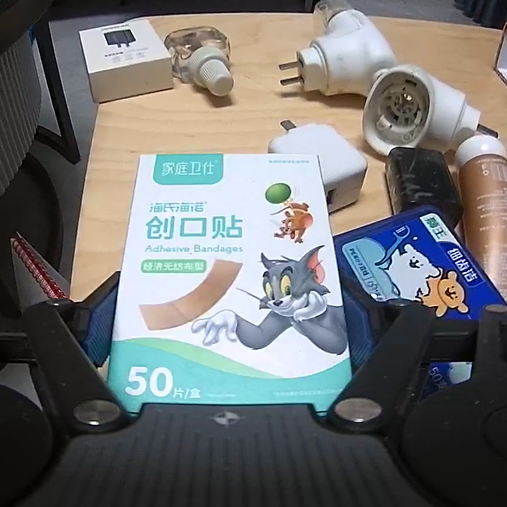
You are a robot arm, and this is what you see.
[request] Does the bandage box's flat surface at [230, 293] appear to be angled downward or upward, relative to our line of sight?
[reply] up
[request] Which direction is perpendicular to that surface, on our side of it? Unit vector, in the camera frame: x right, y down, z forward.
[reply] [0.02, -0.55, -0.84]
